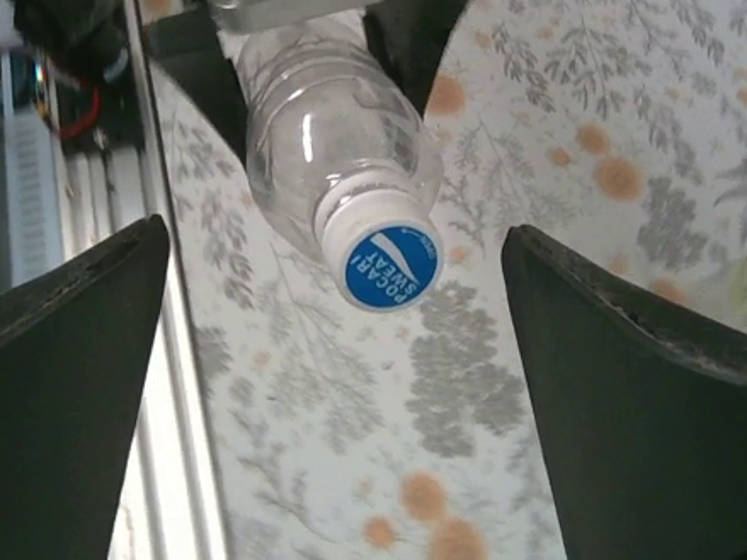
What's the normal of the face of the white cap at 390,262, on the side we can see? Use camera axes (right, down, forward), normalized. [0.26, 0.51, -0.82]
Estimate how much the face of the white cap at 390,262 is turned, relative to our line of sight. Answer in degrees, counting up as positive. -31
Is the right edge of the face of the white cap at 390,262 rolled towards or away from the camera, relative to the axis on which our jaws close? away from the camera
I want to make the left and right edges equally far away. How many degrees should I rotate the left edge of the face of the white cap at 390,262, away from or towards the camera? turn it away from the camera by 19°
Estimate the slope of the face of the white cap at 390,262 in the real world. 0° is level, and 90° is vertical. 48°
